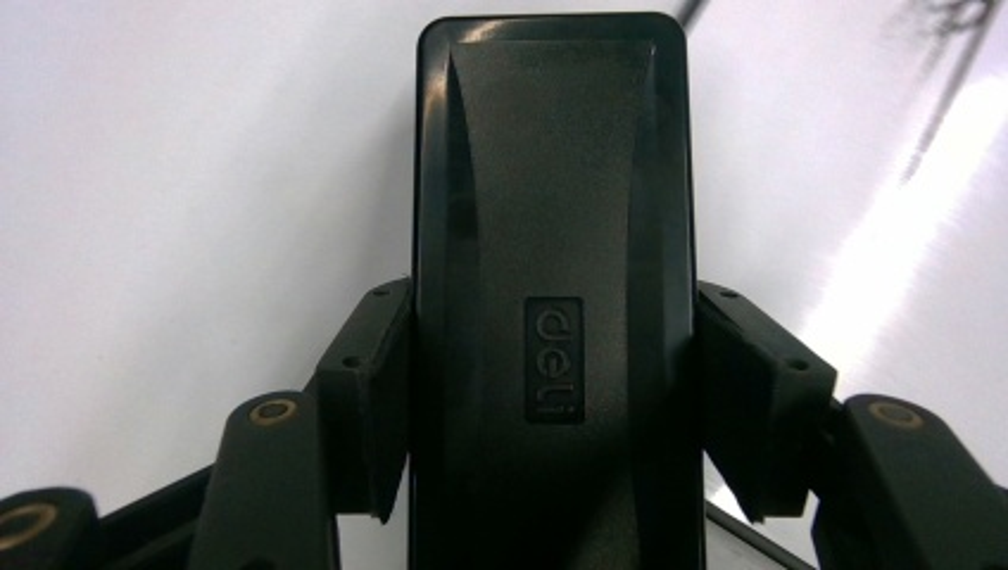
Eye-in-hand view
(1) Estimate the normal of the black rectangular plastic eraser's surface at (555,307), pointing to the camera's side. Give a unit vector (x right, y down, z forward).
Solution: x=-0.03, y=-0.10, z=-0.99
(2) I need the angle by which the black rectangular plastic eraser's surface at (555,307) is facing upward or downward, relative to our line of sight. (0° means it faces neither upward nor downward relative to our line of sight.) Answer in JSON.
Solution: {"direction": "up", "degrees": 3}
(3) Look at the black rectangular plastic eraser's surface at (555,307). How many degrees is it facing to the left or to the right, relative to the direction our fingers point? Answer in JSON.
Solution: {"direction": "left", "degrees": 2}
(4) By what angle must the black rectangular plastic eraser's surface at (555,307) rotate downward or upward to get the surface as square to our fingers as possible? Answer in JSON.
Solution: {"turn": "down", "degrees": 23}
